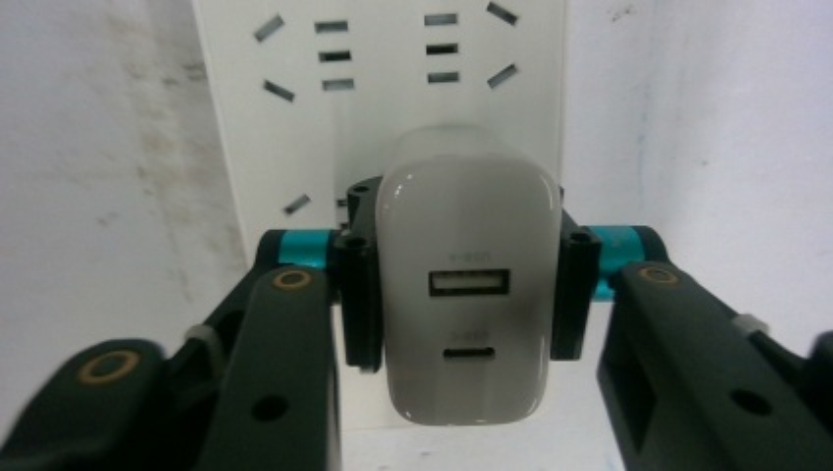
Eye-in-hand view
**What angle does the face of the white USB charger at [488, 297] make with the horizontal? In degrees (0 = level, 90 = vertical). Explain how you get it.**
Normal (right, down, forward): [0.00, 0.35, -0.94]
Up: [0.04, 0.34, -0.94]
Result: 2 deg

